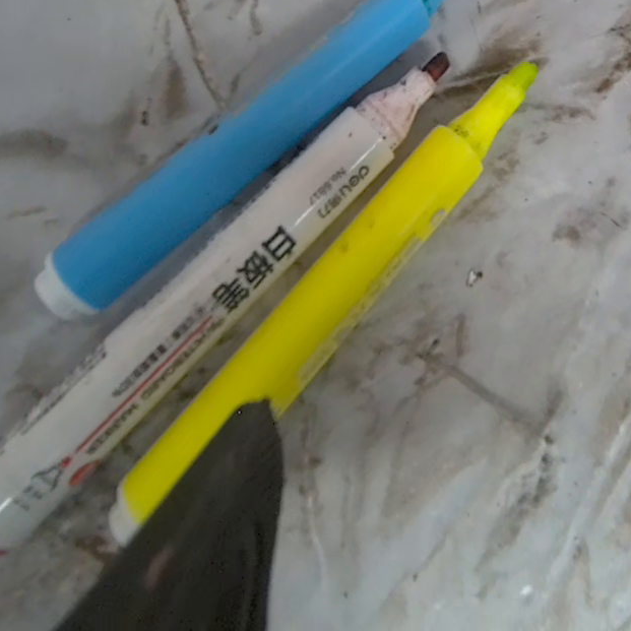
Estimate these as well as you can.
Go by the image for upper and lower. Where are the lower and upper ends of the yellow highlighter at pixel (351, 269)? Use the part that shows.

(111, 531) and (537, 66)

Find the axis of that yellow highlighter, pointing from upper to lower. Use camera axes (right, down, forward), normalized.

x=-0.71, y=0.70, z=0.06

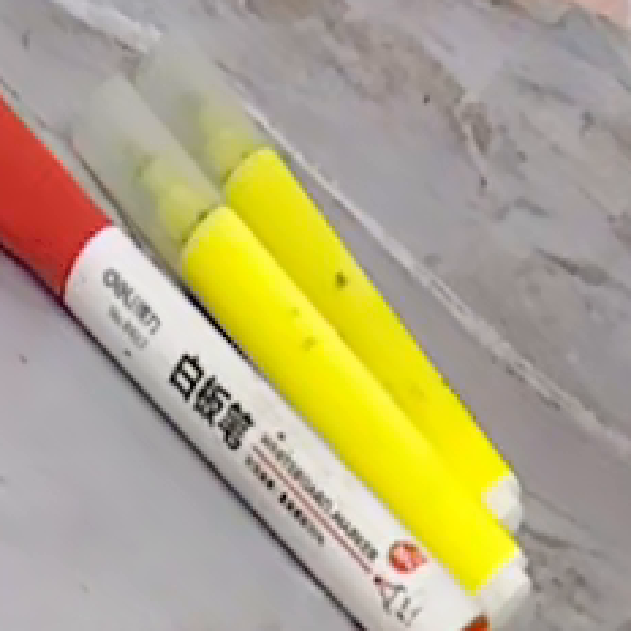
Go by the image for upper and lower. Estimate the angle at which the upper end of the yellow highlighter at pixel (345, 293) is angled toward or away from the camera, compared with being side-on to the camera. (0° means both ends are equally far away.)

Away from the camera by 36°.

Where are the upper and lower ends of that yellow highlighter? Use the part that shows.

(152, 46) and (520, 518)

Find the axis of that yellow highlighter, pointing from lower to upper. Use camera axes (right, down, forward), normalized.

x=-0.57, y=-0.58, z=0.58

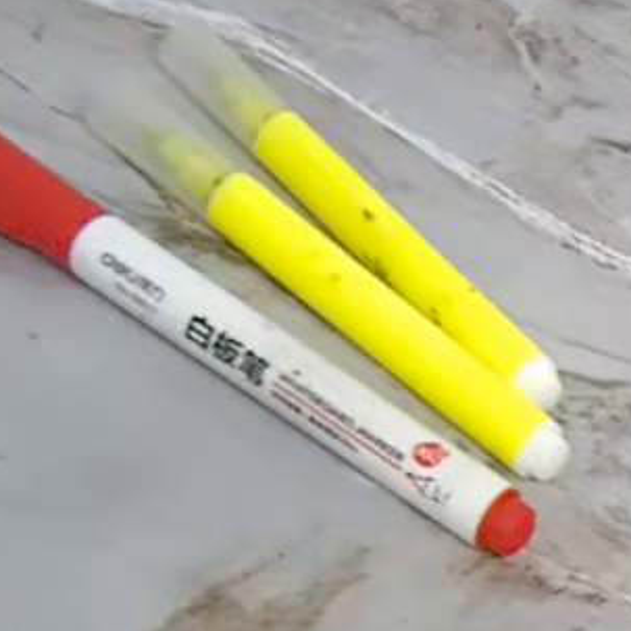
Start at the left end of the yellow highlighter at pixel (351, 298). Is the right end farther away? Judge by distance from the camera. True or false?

False.

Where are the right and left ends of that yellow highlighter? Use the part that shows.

(559, 470) and (100, 91)

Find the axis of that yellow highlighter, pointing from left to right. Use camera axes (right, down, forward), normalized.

x=0.65, y=0.54, z=-0.54

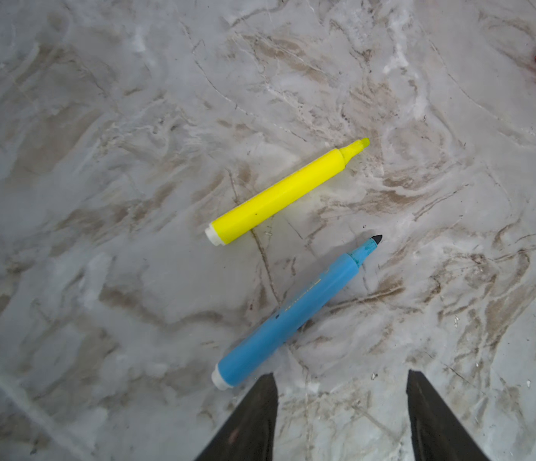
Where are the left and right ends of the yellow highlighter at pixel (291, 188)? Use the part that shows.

(209, 239) and (368, 139)

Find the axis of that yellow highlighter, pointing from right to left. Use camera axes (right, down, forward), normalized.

x=-0.84, y=0.54, z=-0.04

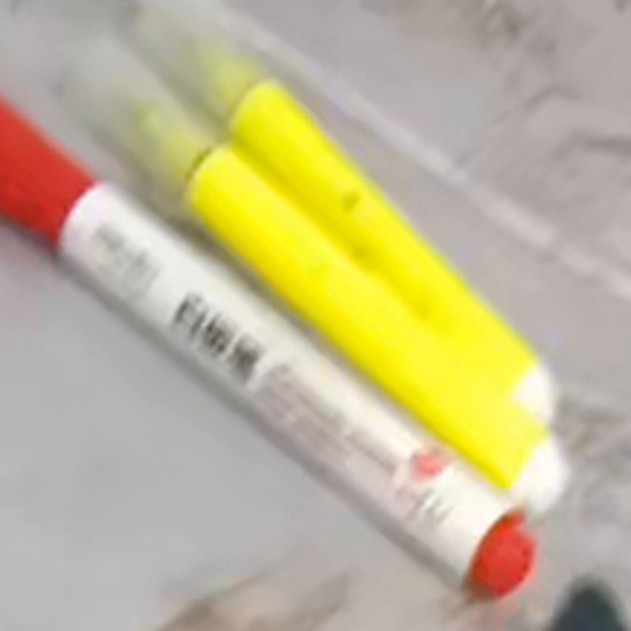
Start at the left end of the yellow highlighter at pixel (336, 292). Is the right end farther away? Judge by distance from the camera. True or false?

False.

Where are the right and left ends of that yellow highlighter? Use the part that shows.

(560, 494) and (85, 66)

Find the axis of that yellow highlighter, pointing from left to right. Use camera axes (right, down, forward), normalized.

x=0.67, y=0.53, z=-0.52

